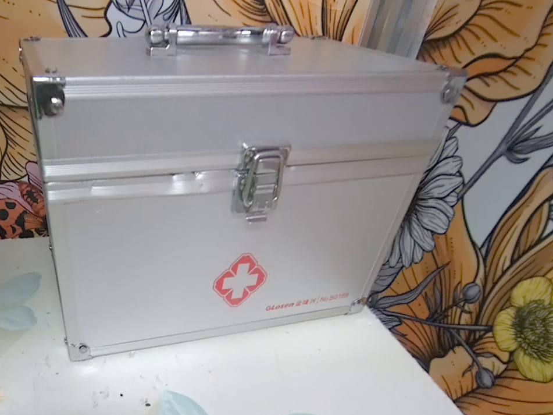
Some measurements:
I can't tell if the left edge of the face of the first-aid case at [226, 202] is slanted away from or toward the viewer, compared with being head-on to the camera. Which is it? Toward.
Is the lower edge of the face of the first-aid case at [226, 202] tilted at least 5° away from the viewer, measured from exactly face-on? Yes.
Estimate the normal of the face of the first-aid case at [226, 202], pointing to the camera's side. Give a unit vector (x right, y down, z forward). [0.48, 0.40, -0.78]
